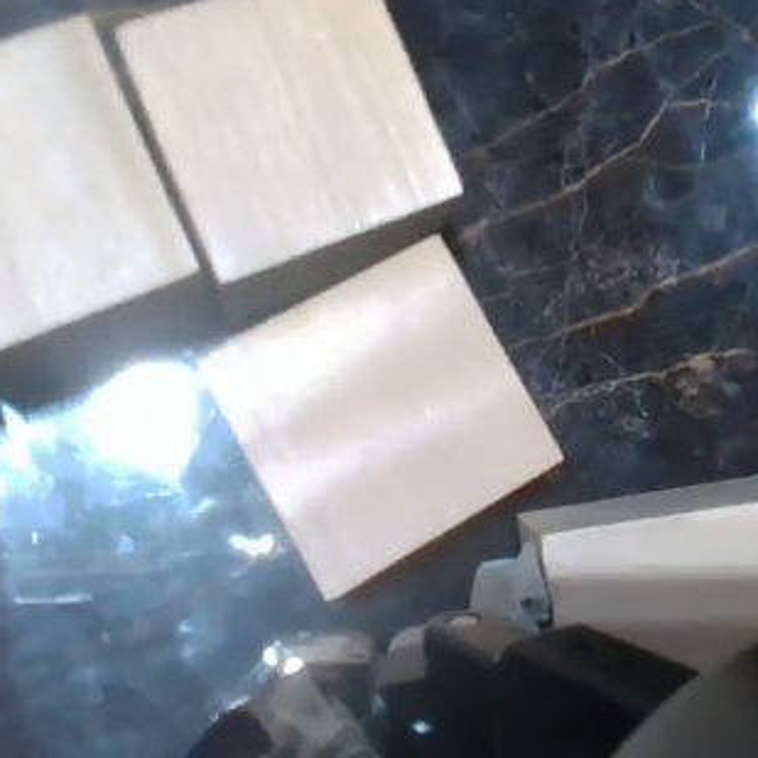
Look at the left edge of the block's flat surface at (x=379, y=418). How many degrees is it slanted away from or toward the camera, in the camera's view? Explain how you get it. Normal (right, down, forward): [0.07, -0.11, -0.99]
Result: Toward the camera by 4 degrees
